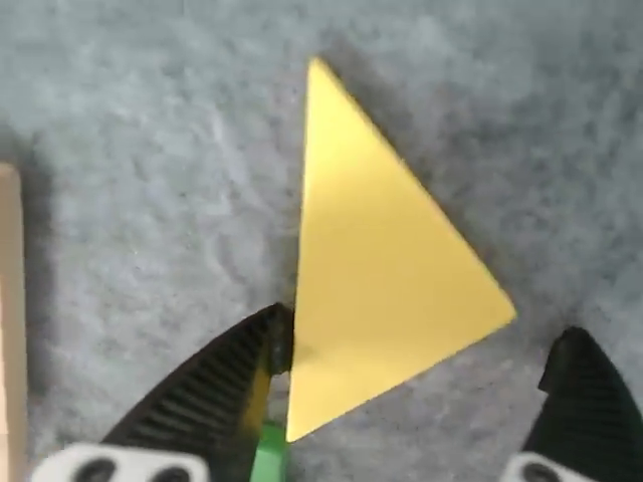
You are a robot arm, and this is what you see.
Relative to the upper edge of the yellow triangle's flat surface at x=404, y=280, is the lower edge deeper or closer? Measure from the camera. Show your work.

Normal (right, down, forward): (-0.04, 0.45, -0.89)
Result: Deeper

